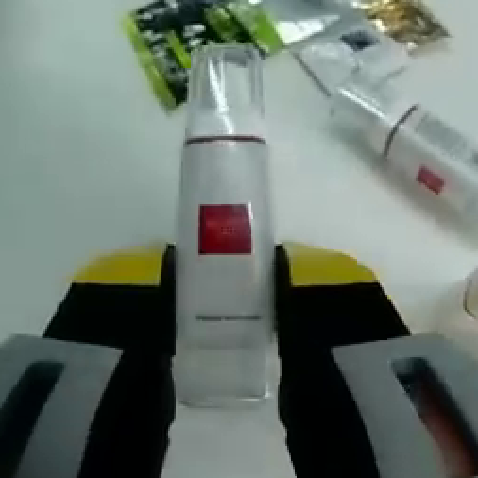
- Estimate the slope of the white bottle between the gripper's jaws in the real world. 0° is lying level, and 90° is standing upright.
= 5 deg
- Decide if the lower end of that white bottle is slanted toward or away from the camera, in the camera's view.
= toward the camera
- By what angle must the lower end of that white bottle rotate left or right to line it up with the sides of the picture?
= turn it right by 1 deg
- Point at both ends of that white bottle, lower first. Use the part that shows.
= (x=219, y=406) and (x=227, y=45)
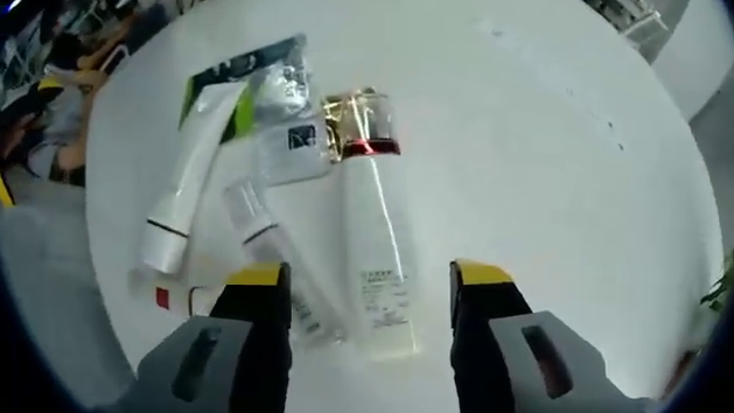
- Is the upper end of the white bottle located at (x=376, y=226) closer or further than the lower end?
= further
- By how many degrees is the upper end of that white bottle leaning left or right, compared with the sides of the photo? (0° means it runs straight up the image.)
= left by 4 deg
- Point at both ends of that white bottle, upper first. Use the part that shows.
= (x=367, y=92) and (x=384, y=358)
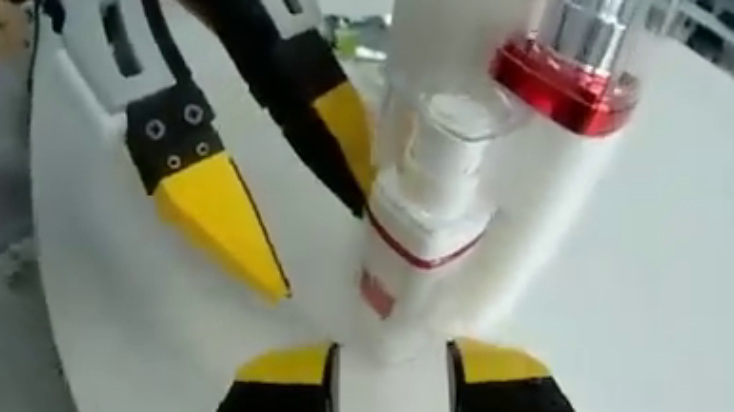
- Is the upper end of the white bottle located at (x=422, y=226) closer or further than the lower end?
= closer
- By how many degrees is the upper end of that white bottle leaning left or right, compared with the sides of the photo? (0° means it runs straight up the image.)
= right by 19 deg
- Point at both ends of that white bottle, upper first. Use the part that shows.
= (x=465, y=95) and (x=375, y=356)
